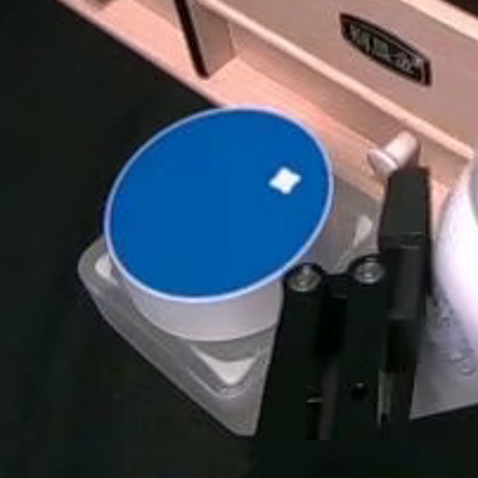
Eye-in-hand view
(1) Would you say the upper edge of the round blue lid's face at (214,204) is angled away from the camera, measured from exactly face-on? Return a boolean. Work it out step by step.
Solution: Normal (right, down, forward): x=-0.22, y=-0.52, z=-0.82
Result: True
